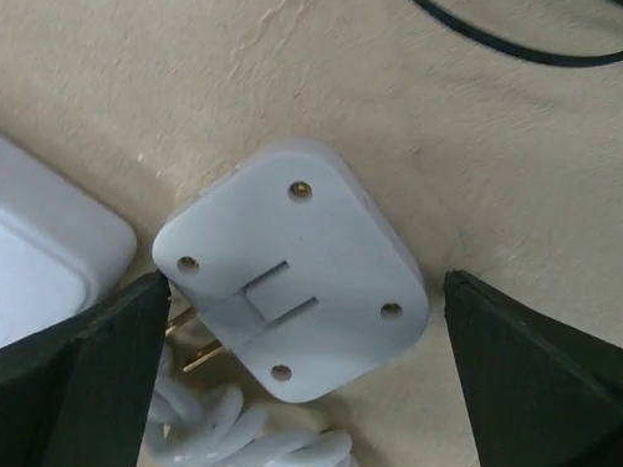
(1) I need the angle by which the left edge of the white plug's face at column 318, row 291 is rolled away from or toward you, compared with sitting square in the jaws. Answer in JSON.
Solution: {"direction": "away", "degrees": 2}
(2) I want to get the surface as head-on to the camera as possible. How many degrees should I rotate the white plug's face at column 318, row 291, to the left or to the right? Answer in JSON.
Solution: {"turn": "right", "degrees": 1}
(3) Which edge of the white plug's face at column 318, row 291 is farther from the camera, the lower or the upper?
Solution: The lower edge.
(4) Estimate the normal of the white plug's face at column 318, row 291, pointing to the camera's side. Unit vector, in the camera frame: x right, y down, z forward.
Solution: x=-0.03, y=0.45, z=-0.89
